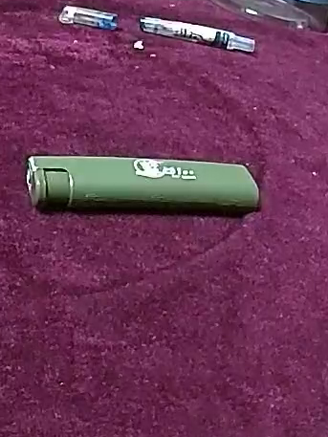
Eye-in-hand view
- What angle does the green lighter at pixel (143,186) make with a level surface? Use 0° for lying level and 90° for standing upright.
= 1°.
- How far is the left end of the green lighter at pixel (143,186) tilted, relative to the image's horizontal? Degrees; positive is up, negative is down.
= 2
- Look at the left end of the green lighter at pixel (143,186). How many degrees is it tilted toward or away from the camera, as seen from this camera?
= Toward by 19°.
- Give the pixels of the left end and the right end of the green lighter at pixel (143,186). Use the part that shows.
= (26,184) and (259,193)
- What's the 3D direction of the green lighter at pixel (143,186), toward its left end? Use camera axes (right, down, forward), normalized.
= [-0.94, -0.01, -0.34]
